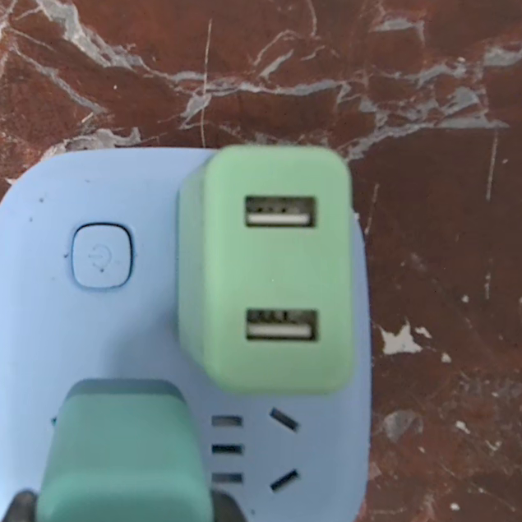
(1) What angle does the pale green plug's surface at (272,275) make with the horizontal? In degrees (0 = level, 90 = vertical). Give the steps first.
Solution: Normal (right, down, forward): [0.23, 0.01, -0.97]
Up: [0.26, 0.01, -0.96]
Result: 2°.
